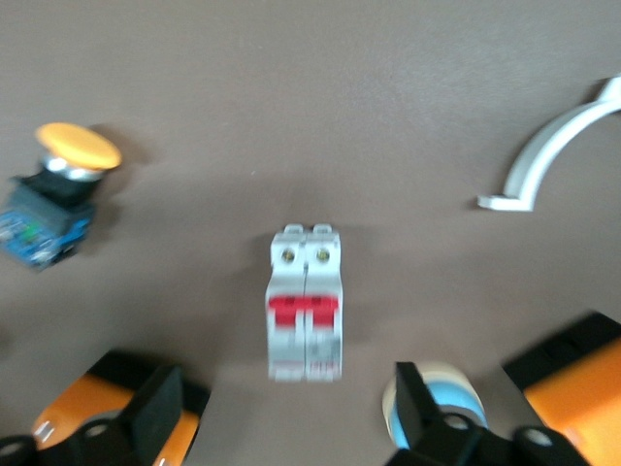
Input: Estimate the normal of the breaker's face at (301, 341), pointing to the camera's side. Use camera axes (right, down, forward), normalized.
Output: (-0.01, 0.38, -0.93)
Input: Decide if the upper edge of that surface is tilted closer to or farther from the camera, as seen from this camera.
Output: closer to the camera
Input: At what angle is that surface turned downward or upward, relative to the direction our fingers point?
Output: 16° downward
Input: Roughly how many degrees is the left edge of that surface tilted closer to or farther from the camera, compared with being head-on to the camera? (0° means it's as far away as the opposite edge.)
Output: 2° farther from the camera
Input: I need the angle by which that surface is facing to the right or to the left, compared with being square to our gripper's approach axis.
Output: 1° to the left
